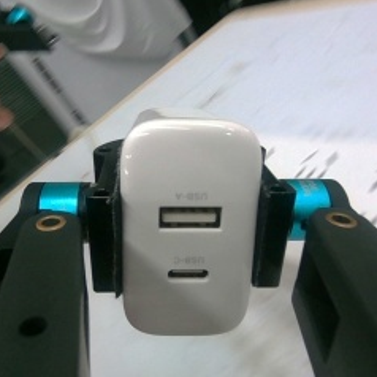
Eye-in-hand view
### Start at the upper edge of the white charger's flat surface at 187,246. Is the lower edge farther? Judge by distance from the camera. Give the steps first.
Normal (right, down, forward): (0.09, 0.26, -0.96)
Result: yes

